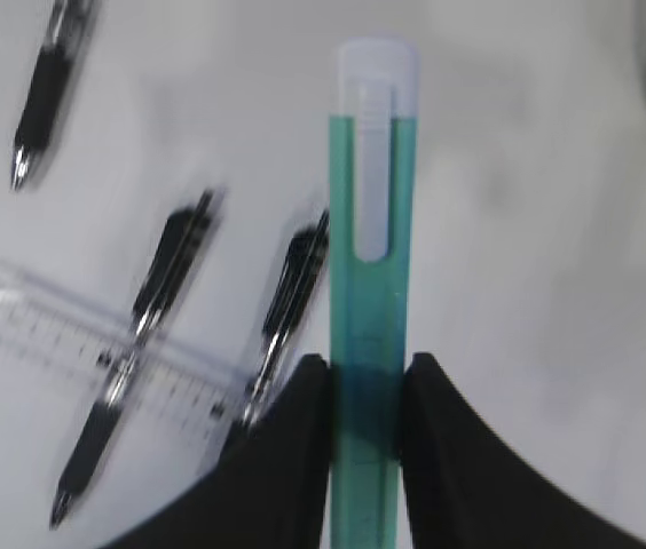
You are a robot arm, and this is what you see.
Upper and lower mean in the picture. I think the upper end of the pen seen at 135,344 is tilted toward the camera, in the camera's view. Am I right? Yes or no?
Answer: Yes
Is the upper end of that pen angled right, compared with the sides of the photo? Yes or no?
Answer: Yes
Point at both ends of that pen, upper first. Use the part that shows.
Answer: 203,188 and 56,528
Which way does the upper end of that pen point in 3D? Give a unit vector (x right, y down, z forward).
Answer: x=0.40, y=-0.91, z=-0.09
